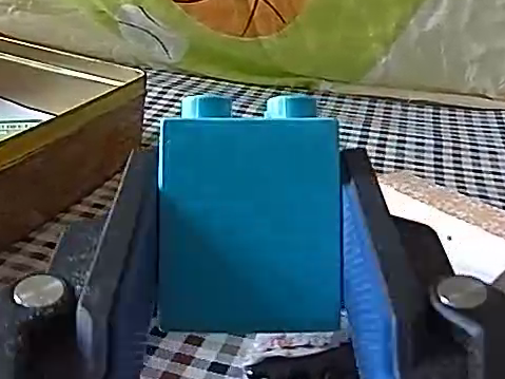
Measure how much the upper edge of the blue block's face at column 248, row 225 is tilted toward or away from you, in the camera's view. 6 degrees toward
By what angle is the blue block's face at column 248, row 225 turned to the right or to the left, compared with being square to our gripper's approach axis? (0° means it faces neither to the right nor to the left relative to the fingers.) 2 degrees left
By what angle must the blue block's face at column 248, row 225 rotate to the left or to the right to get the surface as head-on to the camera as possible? turn it 2 degrees right
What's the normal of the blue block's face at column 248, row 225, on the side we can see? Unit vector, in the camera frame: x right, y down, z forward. (-0.02, 0.04, -1.00)
